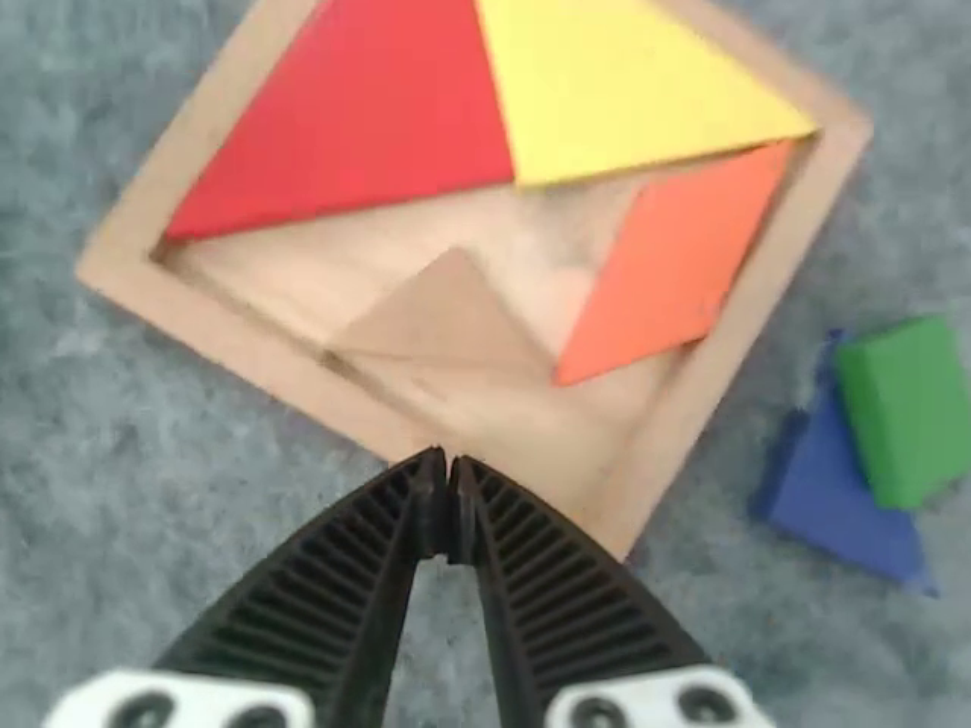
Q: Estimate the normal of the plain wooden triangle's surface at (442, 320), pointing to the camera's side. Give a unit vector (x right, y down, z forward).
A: x=0.15, y=0.00, z=-0.99
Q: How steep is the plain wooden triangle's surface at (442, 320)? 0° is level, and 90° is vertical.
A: 1 degree
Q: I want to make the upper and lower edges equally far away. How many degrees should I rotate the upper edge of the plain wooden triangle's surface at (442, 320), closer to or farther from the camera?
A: Turn it 3 degrees closer to the camera
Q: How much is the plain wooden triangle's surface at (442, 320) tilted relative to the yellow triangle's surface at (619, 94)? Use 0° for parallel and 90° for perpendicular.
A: 1 degree
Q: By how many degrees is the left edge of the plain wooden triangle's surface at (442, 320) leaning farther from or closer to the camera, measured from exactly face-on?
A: 5 degrees closer to the camera
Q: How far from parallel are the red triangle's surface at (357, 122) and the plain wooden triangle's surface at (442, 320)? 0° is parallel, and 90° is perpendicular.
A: 0 degrees
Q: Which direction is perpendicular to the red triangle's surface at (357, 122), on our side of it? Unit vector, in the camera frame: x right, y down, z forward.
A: x=0.15, y=0.01, z=-0.99
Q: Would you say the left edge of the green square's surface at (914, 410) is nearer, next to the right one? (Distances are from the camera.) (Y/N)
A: Y
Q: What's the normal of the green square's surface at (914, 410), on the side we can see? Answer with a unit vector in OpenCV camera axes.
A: x=0.31, y=-0.04, z=-0.95
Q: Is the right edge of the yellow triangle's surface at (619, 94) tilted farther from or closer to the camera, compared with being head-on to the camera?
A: Farther from the camera
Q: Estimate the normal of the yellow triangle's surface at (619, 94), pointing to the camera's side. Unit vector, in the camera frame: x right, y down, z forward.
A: x=0.16, y=0.01, z=-0.99
